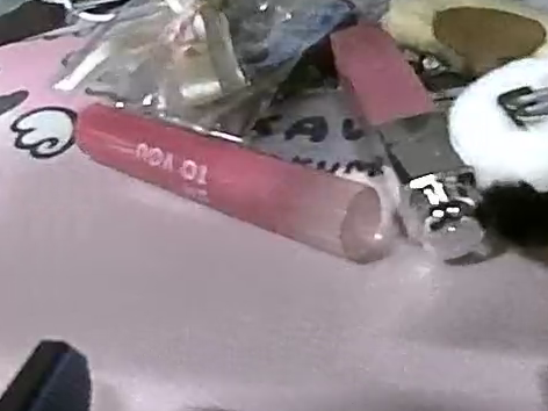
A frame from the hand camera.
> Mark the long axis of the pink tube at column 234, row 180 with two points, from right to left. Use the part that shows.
column 393, row 235 and column 76, row 123
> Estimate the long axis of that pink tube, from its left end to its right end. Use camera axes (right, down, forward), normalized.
x=0.80, y=0.28, z=-0.53
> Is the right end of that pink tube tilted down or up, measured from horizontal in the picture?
Down
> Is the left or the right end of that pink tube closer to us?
The right end
